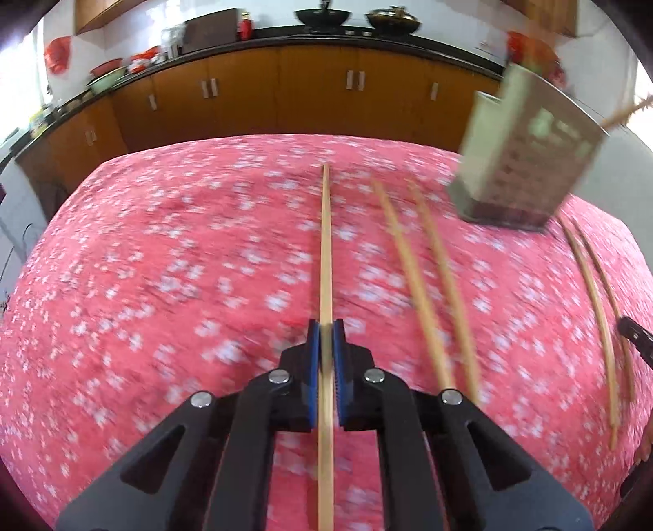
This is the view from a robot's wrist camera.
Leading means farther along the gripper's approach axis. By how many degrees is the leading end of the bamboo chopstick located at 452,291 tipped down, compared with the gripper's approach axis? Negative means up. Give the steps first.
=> Ends: upper 410,181; lower 477,404
Axis, lower to upper (right, down, forward): [0.00, -0.78, 0.63]
Fingers: [-0.02, -0.26, 0.97]
Result: -36
